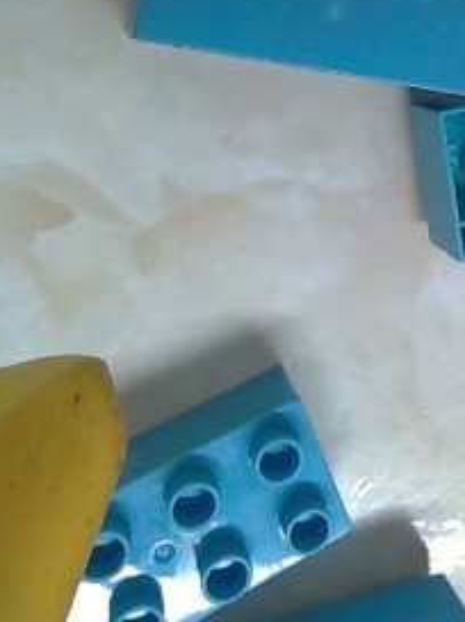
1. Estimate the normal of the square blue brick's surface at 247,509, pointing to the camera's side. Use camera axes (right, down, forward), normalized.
x=0.12, y=0.24, z=-0.96
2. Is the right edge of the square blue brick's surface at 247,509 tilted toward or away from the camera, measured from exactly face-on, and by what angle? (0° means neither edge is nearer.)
away by 10°
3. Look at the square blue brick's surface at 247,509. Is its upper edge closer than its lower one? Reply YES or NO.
YES
